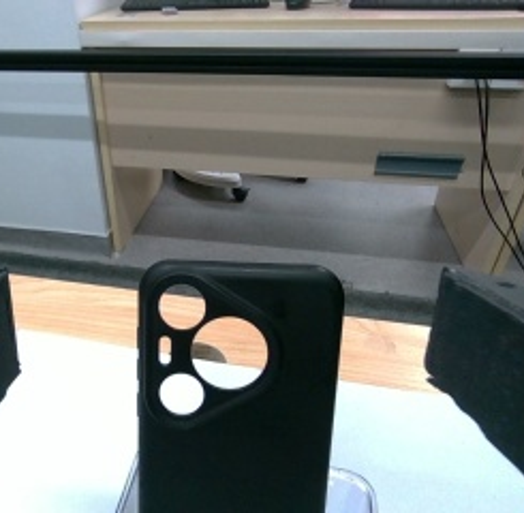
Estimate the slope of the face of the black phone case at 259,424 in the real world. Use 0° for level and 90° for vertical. 68°
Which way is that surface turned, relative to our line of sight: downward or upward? down
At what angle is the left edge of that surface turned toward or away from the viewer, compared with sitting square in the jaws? 0°
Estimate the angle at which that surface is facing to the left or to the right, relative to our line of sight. right by 10°
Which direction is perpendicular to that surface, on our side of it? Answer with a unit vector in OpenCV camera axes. [0.17, 0.18, -0.97]
